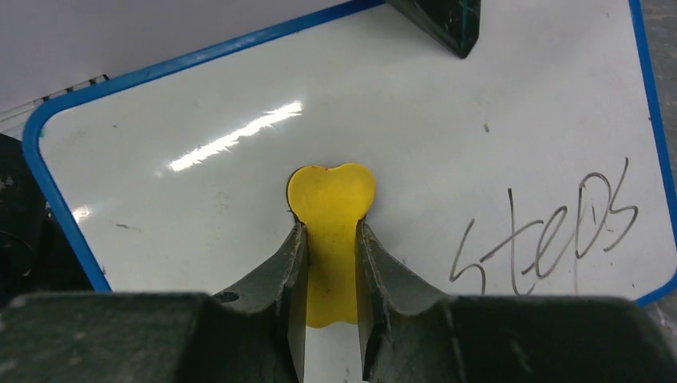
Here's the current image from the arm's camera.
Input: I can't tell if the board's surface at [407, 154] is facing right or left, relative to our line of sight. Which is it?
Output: right
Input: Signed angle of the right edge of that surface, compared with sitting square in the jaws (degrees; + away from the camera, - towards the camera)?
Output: 11
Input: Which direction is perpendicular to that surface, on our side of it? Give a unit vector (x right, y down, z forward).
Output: [0.20, 0.08, -0.98]
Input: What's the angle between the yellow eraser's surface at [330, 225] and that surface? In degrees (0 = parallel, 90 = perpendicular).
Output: 2 degrees
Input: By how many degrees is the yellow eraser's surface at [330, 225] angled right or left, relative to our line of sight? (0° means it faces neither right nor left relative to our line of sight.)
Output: right by 9 degrees
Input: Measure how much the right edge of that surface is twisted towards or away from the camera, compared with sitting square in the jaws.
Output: away by 10 degrees
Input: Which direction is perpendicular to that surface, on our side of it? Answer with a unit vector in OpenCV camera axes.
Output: [0.17, 0.06, -0.98]
